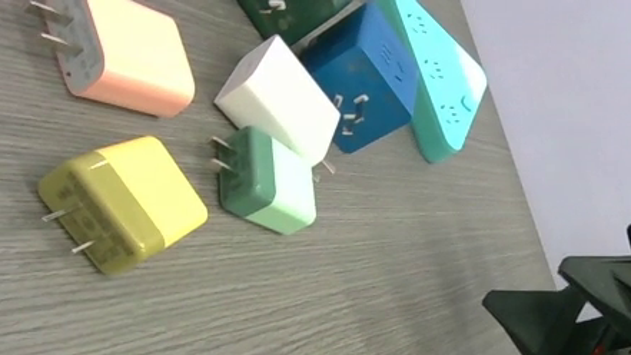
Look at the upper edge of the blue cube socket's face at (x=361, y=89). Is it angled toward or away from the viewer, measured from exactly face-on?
Toward the viewer.
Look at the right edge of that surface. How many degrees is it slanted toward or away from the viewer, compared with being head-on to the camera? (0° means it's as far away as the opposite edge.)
6° toward the viewer.
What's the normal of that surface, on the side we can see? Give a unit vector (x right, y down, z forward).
[-0.14, 0.62, -0.77]
